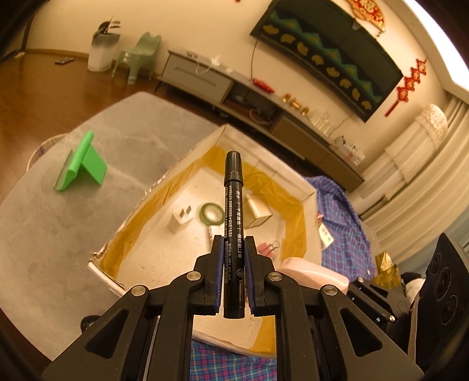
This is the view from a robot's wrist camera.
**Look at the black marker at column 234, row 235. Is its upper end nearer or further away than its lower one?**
Further away

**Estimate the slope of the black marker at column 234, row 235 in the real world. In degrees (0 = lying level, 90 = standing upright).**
9 degrees

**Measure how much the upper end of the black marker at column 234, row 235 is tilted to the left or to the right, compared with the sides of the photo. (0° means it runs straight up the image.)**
0 degrees

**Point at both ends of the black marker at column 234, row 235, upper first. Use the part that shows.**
column 234, row 151 and column 233, row 319

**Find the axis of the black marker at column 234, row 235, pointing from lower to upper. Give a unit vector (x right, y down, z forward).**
[0.00, -0.84, 0.53]

